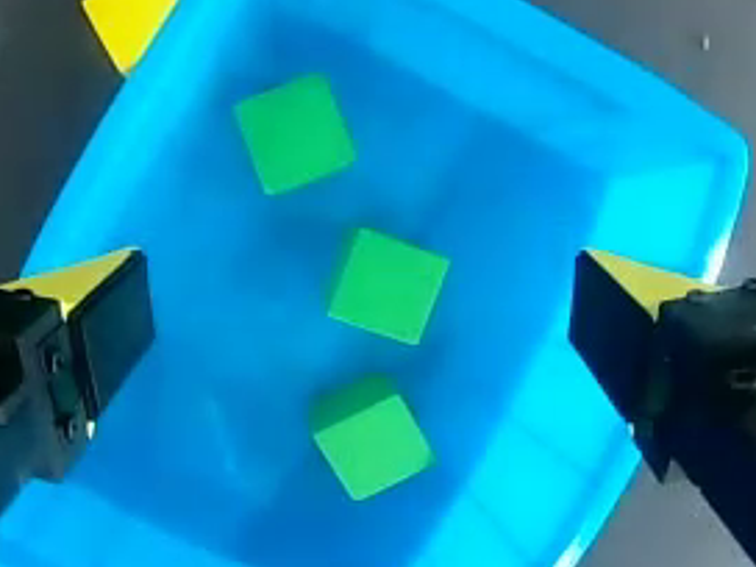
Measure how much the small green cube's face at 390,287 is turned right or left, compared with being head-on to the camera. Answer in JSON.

{"direction": "right", "degrees": 11}

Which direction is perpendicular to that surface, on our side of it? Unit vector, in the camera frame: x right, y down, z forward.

(0.16, 0.12, -0.98)

